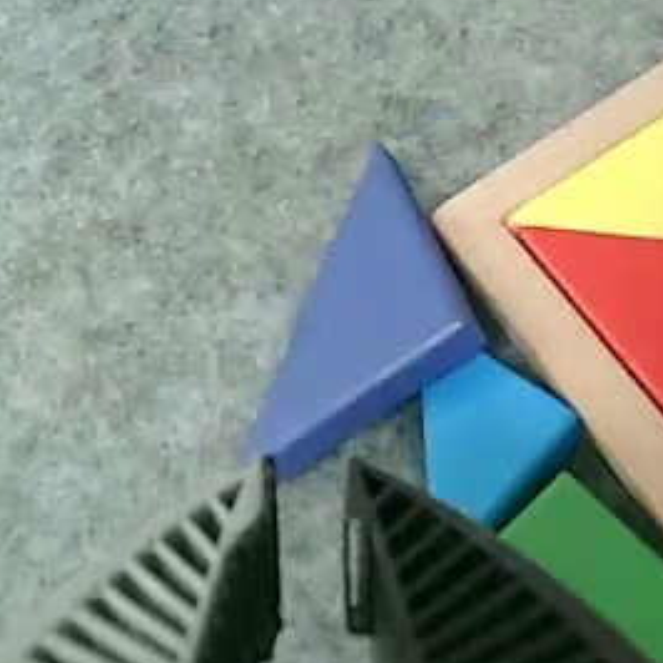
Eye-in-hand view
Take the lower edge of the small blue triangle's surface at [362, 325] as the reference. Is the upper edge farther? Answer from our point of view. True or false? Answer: True
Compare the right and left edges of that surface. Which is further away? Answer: Left
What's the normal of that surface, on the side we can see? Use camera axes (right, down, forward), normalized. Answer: (-0.37, -0.47, -0.80)
